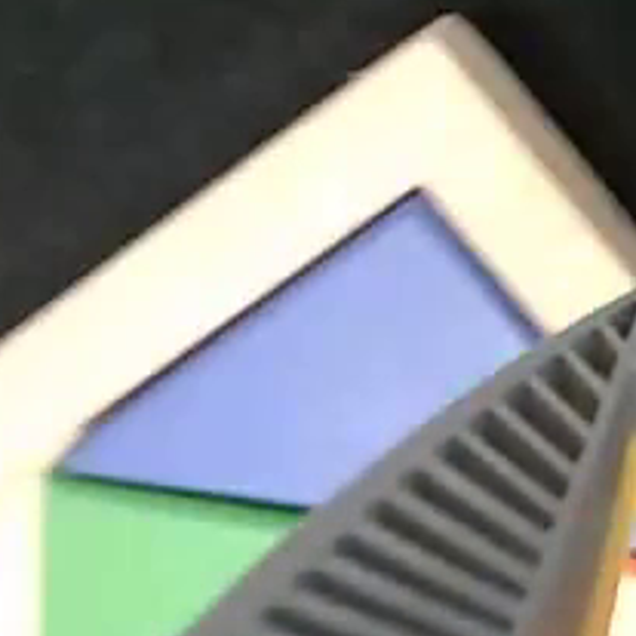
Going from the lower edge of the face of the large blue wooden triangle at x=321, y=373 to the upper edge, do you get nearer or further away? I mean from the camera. nearer
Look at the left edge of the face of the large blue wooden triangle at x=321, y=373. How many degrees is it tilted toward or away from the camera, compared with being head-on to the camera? away from the camera by 21 deg
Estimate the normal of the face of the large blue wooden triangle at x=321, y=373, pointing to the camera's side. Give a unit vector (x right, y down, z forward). (-0.31, 0.49, -0.82)
